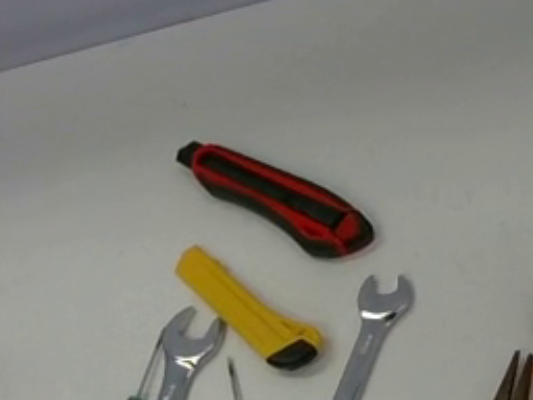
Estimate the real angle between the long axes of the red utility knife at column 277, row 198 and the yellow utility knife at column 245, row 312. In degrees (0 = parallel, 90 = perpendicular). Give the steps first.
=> Ends: right column 370, row 245; left column 179, row 149
Axis, left to right (right, down, forward): [0.71, 0.36, -0.60]
Other ends: right column 307, row 366; left column 181, row 256
Other axis, left to right: [0.58, 0.42, -0.70]
Result: 10°.
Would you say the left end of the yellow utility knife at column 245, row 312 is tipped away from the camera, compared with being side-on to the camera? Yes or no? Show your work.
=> Ends: left column 181, row 256; right column 307, row 366
Axis, right to left (right, down, forward): [-0.58, -0.42, 0.70]
Result: Yes.
